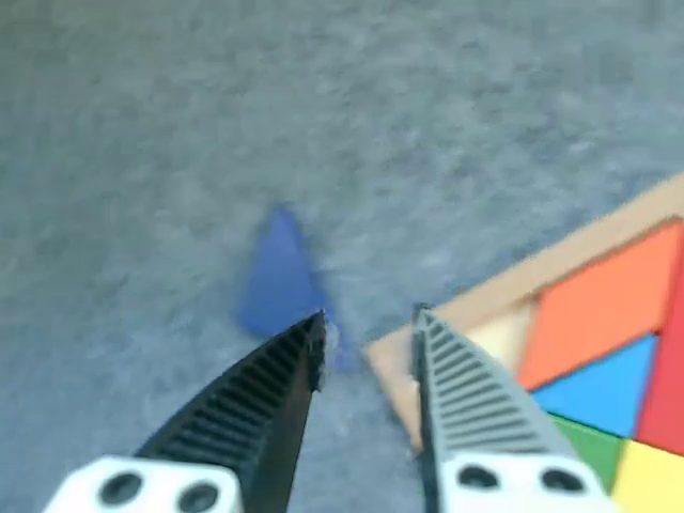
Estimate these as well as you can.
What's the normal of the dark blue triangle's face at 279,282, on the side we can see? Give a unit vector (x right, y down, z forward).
x=-0.12, y=-0.08, z=-0.99
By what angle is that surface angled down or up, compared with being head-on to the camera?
1 degree up.
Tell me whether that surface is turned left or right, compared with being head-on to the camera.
Left.
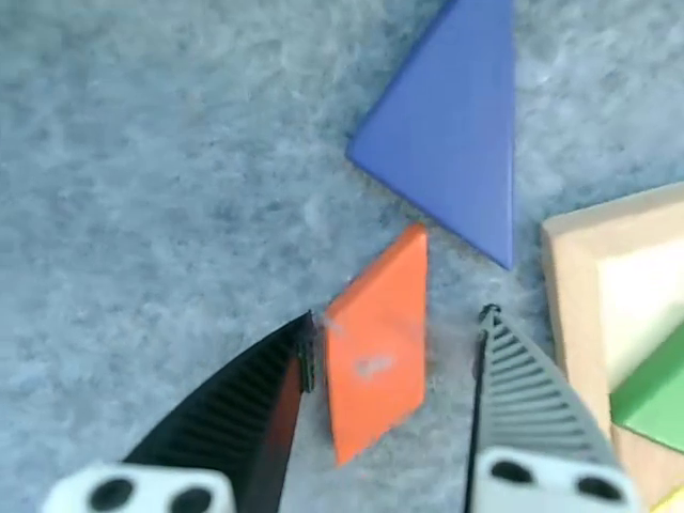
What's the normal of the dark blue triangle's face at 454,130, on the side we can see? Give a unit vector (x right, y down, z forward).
x=0.01, y=0.46, z=-0.89
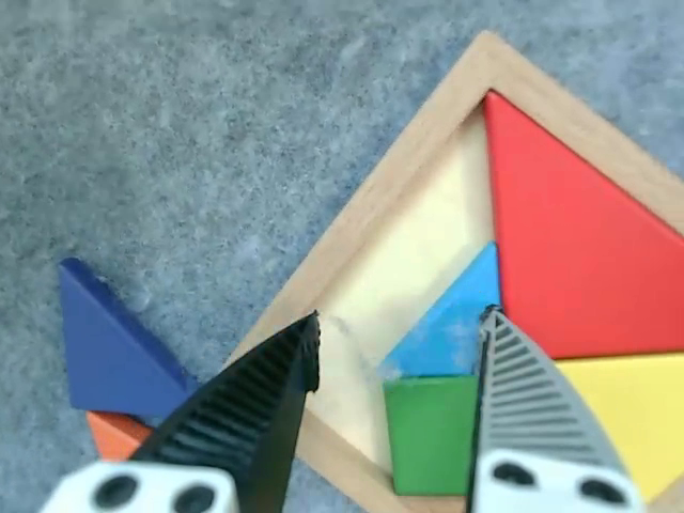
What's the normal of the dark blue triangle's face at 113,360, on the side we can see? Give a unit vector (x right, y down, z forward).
x=-0.14, y=0.18, z=-0.97
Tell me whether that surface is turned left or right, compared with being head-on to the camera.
Left.
